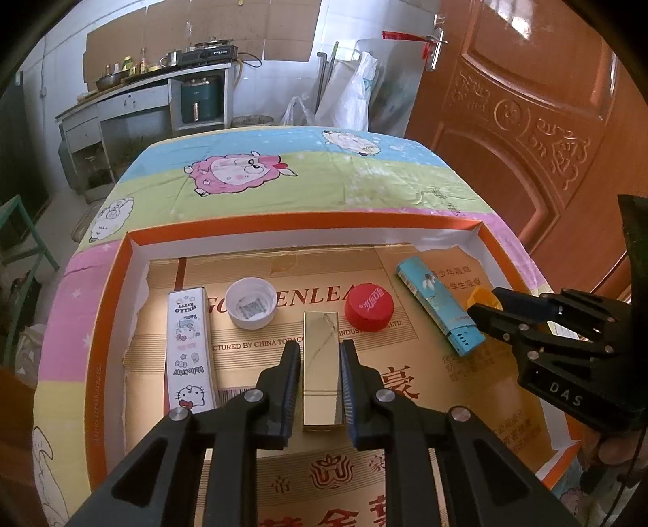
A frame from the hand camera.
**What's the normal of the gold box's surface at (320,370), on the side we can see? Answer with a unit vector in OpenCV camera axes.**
(0.06, -0.70, -0.71)

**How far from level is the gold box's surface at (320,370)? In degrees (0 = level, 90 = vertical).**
4 degrees.

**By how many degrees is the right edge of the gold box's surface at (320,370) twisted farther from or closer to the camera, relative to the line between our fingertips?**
Farther by 2 degrees.

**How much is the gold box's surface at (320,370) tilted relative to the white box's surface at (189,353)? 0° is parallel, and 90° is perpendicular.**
4 degrees.

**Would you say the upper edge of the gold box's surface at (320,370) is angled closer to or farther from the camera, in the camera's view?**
Farther.

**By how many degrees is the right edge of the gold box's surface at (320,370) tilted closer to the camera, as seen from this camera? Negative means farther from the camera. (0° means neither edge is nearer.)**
-3

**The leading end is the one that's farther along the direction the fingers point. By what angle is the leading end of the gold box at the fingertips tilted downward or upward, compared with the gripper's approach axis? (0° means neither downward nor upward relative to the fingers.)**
Up by 35 degrees.

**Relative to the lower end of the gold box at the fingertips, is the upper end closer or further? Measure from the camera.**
Further.

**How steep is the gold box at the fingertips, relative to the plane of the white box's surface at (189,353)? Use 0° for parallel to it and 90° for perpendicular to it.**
1 degree.

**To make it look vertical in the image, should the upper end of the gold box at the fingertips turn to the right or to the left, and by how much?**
Turn it right by 3 degrees.

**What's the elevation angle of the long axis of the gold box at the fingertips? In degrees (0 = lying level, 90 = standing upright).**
1 degree.

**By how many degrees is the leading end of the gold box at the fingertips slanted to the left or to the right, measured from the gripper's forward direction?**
Left by 3 degrees.

